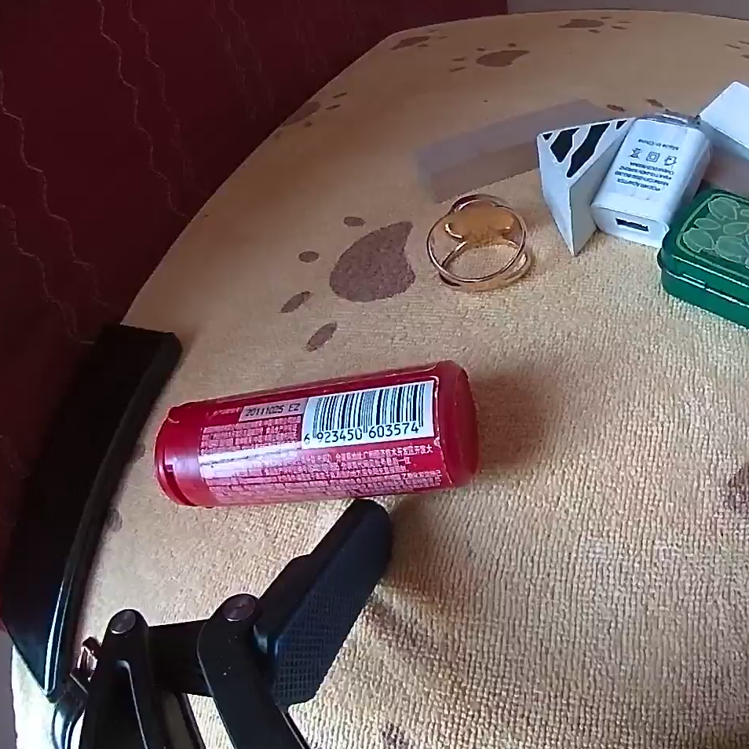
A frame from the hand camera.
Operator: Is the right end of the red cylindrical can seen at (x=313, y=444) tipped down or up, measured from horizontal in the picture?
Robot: Up
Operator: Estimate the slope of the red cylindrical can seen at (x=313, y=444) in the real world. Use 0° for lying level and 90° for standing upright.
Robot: 1 degree
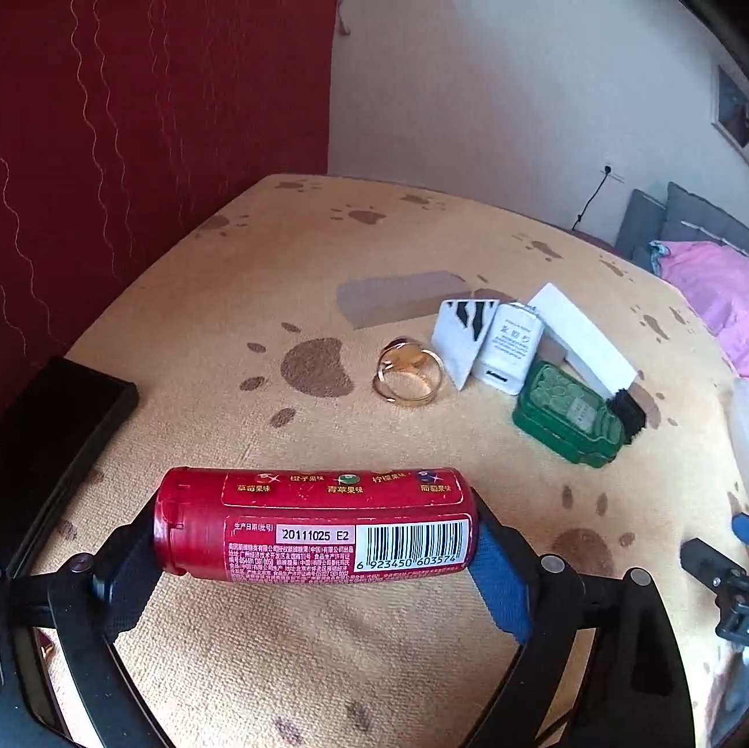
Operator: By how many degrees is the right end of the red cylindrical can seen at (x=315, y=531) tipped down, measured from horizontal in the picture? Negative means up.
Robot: -1
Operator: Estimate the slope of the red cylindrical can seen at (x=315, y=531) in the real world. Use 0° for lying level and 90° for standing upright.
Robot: 1 degree
